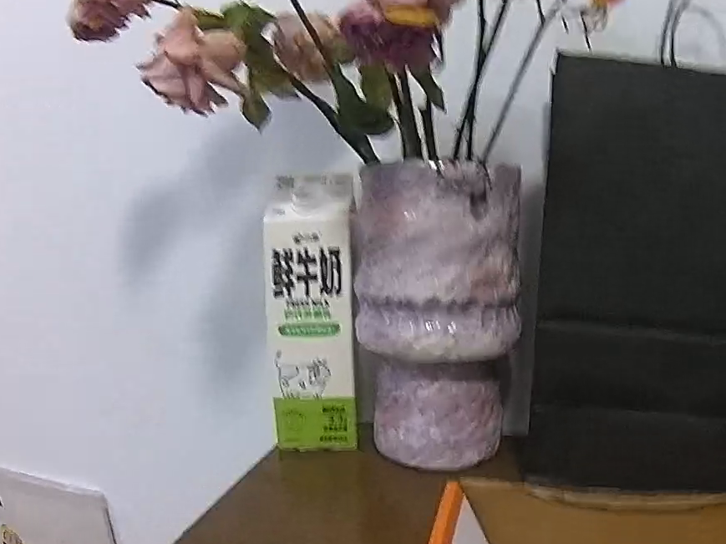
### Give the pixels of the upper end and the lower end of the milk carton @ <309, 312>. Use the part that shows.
<304, 174> and <321, 451>

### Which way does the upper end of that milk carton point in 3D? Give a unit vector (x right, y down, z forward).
[-0.04, -0.99, -0.11]

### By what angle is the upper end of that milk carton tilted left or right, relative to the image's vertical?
3° left

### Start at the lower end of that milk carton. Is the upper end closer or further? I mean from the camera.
closer

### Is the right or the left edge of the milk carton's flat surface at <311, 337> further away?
left

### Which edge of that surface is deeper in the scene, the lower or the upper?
lower

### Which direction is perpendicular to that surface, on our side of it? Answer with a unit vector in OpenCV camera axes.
[-0.10, 0.12, -0.99]

